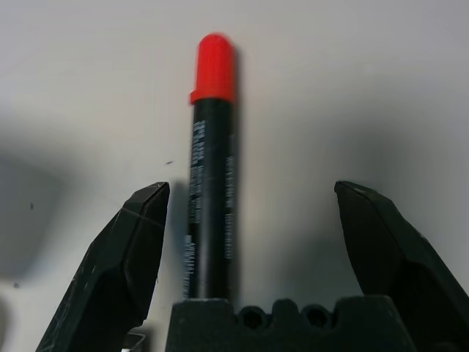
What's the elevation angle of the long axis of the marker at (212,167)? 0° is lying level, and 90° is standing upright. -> 2°
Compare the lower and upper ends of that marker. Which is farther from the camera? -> Upper
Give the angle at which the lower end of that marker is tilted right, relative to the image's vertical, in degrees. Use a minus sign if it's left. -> -3
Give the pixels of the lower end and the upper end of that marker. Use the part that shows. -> (206,297) and (218,34)
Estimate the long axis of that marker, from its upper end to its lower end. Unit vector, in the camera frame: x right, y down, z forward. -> [-0.03, 0.98, -0.20]
